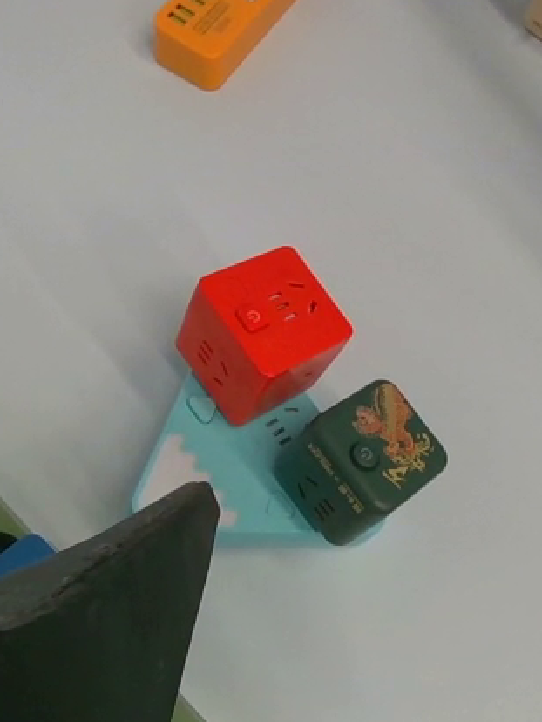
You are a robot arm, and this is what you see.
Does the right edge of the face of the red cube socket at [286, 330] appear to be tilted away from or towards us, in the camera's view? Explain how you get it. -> Normal (right, down, forward): (0.27, -0.44, -0.86)
Result: Away from us
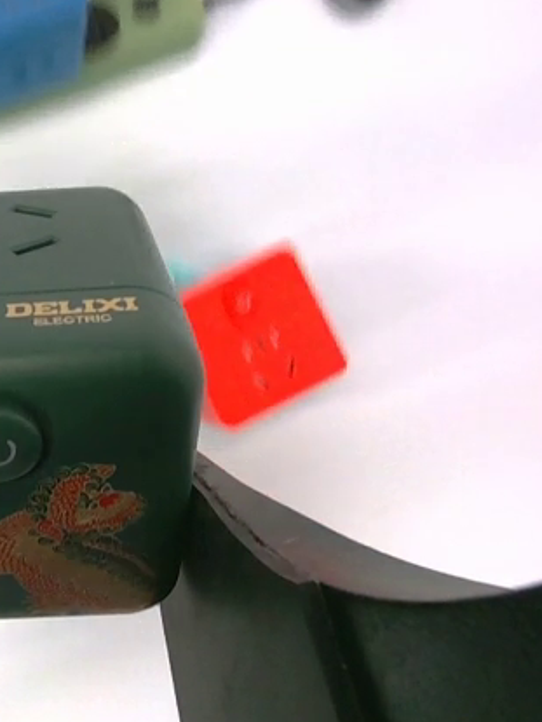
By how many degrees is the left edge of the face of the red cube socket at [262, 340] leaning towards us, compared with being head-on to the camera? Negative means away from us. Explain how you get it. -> Normal (right, down, forward): (0.31, 0.03, -0.95)
Result: 17
